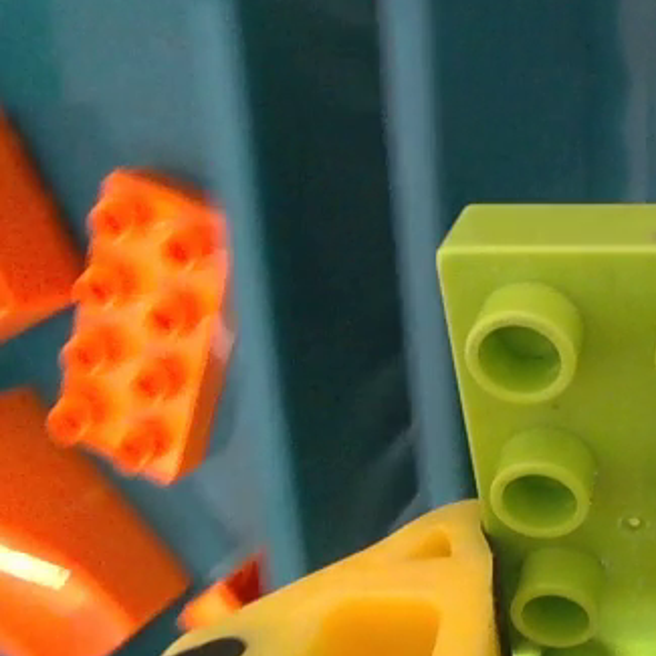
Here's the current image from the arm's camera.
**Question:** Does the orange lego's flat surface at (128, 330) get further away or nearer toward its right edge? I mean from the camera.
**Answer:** Nearer

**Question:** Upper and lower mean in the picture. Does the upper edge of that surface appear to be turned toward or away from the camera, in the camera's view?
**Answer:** Toward

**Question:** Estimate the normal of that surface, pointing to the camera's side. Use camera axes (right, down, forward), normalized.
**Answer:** x=-0.48, y=0.27, z=-0.84

